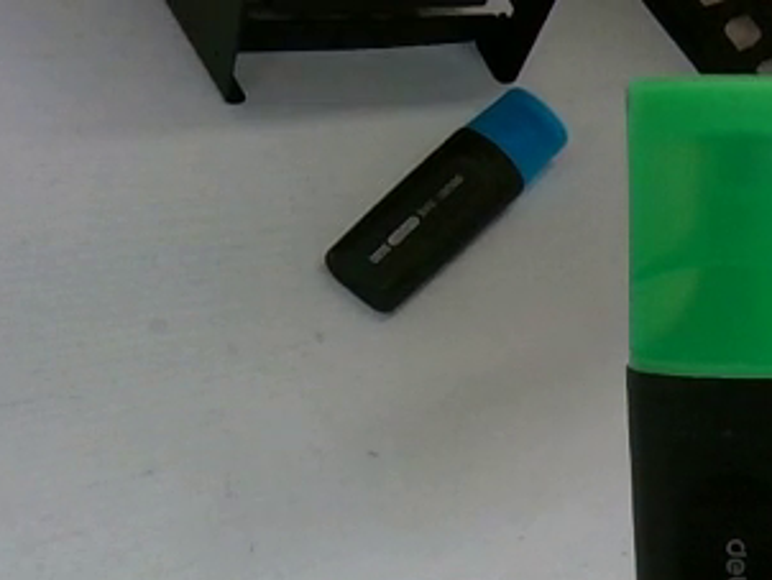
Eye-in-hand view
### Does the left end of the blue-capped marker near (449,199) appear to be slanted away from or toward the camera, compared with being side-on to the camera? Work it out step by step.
Ends: left (349,291); right (549,107)
Axis, right to left (right, down, forward): x=-0.60, y=0.59, z=-0.54
Result: Toward

